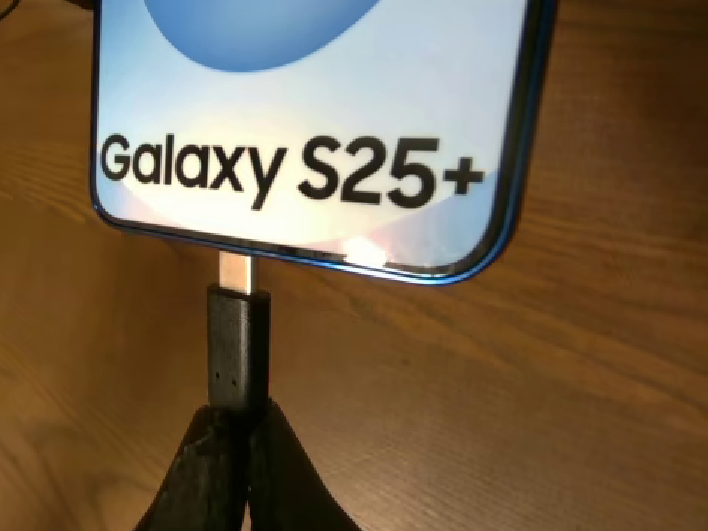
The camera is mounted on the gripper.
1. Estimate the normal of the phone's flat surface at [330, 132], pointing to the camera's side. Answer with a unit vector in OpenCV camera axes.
[-0.23, 0.09, -0.97]
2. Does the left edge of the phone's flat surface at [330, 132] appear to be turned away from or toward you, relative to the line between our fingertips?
away
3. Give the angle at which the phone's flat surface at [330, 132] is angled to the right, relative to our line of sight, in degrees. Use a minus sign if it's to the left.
-16
